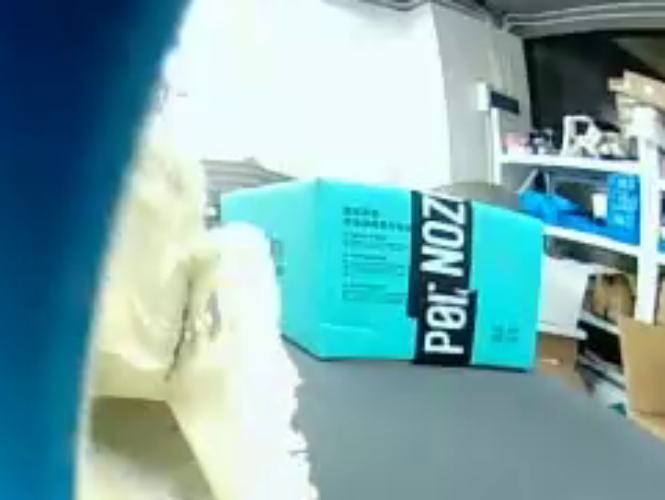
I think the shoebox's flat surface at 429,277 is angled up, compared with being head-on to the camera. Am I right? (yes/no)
No
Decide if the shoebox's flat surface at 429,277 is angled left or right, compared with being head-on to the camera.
Right
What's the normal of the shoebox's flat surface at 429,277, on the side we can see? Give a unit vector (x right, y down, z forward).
(0.37, 0.07, -0.93)
